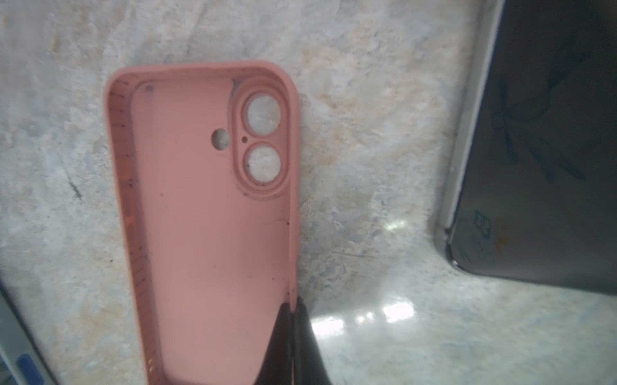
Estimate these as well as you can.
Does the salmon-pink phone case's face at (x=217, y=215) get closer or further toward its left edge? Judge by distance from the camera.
Further.
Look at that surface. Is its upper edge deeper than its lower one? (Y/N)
N
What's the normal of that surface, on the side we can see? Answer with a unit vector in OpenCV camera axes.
(-0.09, 0.20, -0.98)
